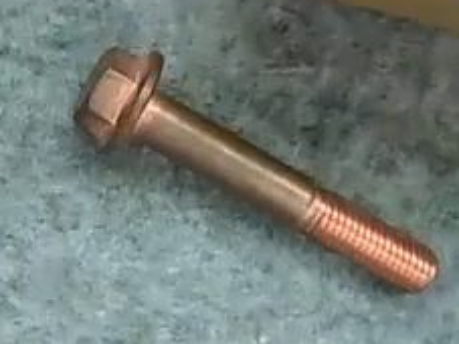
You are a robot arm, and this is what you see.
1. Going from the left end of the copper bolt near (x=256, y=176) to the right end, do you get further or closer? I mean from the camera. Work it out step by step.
Ends: right (x=434, y=279); left (x=88, y=77)
Axis, left to right (right, down, forward): x=0.84, y=0.50, z=0.22
Result: Further
